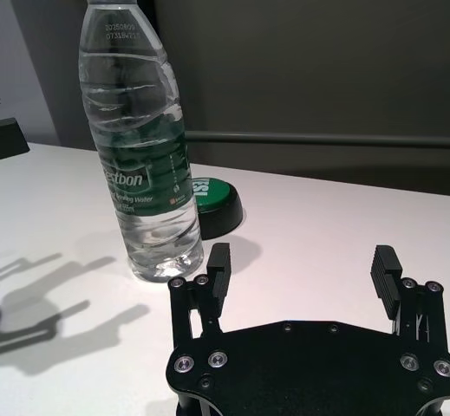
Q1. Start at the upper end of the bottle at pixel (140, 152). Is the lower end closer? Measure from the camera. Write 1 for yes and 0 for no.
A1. 0

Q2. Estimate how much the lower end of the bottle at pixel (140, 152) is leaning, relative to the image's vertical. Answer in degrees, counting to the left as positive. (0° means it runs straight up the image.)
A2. -14

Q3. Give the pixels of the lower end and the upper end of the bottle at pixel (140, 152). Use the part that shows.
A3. (171, 279) and (103, 0)

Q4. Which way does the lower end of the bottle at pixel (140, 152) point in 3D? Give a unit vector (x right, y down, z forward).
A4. [0.11, 0.87, 0.48]

